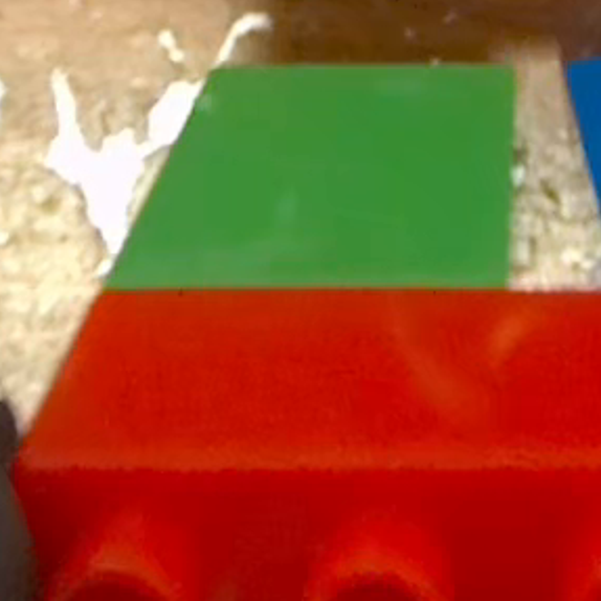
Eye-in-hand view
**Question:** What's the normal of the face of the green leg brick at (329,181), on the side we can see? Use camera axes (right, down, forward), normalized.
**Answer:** x=-0.02, y=-0.84, z=-0.53

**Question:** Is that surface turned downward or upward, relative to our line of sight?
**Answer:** Upward.

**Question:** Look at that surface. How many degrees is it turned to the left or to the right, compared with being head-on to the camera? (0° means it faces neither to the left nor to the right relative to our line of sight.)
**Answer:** 1° to the left.

